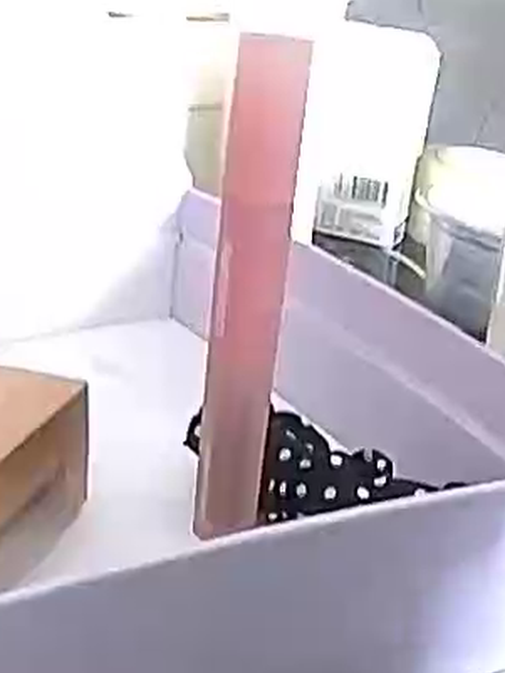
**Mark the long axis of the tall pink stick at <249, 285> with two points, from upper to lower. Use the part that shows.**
<276, 34> and <223, 541>

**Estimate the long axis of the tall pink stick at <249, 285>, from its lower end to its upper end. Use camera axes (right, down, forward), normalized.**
x=0.10, y=-0.92, z=-0.37

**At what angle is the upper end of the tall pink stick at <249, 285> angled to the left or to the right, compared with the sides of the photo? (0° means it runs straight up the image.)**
right by 6°

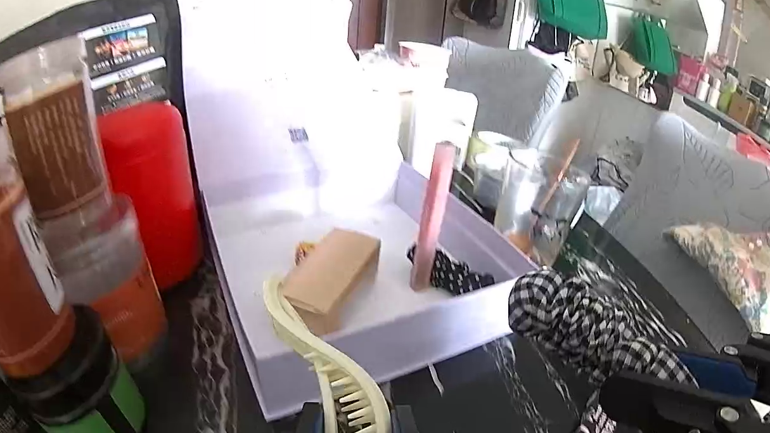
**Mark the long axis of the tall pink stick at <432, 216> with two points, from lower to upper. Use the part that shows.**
<416, 291> and <447, 141>

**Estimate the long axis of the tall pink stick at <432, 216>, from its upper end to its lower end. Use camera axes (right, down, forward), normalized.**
x=-0.11, y=0.86, z=0.50

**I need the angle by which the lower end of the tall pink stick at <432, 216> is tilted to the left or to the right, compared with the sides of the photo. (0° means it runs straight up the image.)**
left by 12°

